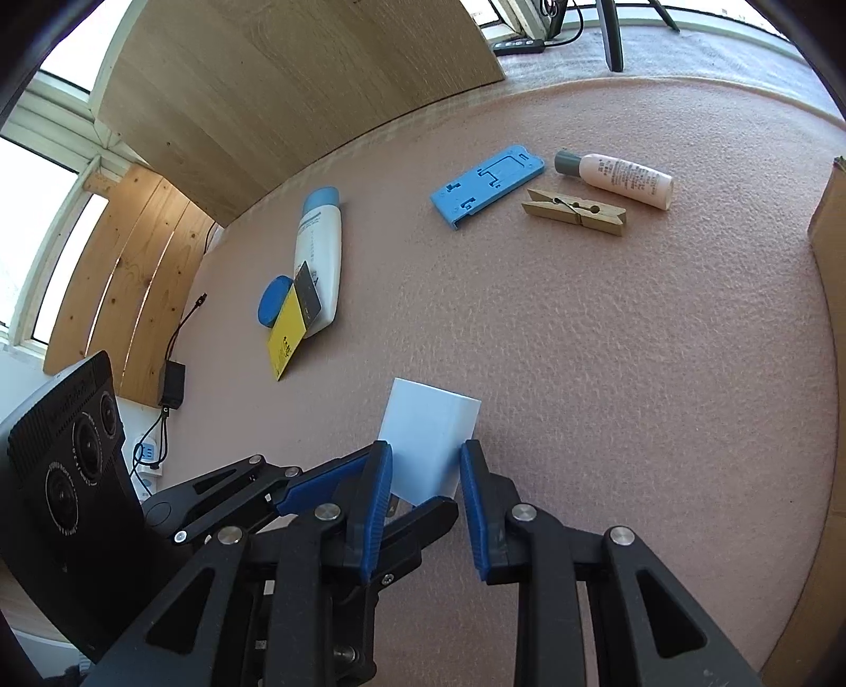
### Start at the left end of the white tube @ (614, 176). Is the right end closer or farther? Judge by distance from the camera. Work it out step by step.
Ends: right (672, 197); left (555, 160)
Axis, left to right (right, down, forward): x=0.60, y=0.48, z=-0.64
Result: Closer.

